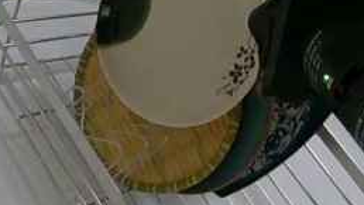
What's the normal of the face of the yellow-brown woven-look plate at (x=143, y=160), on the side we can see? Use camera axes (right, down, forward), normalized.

[-0.42, -0.03, -0.91]

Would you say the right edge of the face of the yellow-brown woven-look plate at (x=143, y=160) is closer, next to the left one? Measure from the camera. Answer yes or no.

Yes.

